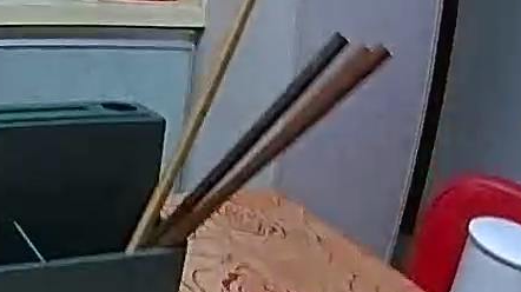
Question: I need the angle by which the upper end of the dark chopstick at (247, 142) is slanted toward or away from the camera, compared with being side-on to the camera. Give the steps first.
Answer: Ends: upper (343, 36); lower (147, 247)
Axis, lower to upper (right, down, forward): (0.70, -0.72, 0.00)
Result: 0°.

